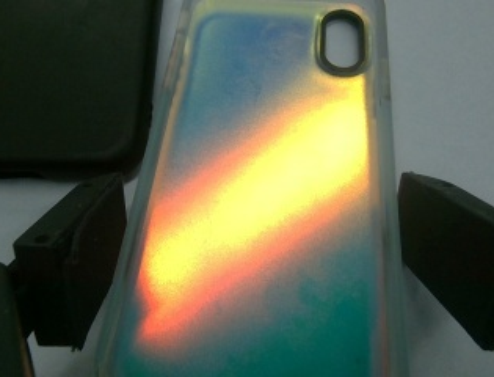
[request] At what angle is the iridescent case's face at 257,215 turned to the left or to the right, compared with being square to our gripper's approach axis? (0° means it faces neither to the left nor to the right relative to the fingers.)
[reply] 4 degrees to the left
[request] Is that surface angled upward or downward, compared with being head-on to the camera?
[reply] upward
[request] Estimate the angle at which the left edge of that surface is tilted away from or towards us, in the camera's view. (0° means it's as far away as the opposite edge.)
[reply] 3 degrees towards us
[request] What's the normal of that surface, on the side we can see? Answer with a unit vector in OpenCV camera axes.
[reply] x=0.01, y=-0.41, z=-0.91
